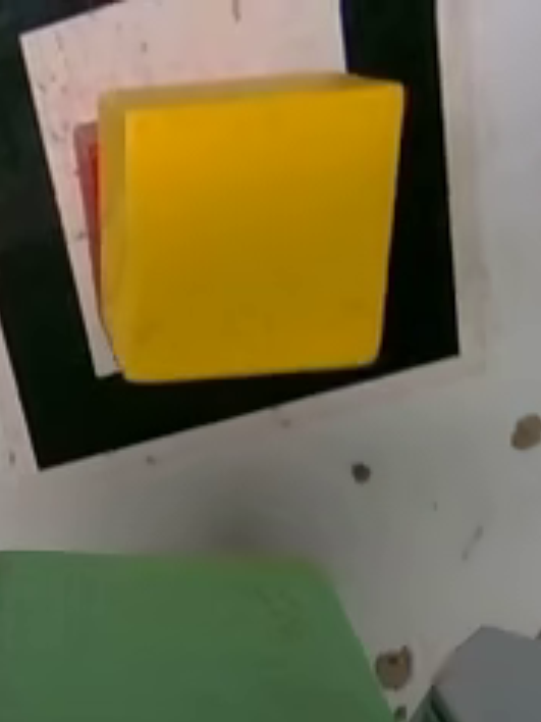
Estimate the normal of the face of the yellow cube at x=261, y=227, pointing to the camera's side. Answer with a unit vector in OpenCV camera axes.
x=0.24, y=0.31, z=-0.92
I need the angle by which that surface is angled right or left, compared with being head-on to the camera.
14° right
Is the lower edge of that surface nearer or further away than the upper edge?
further away
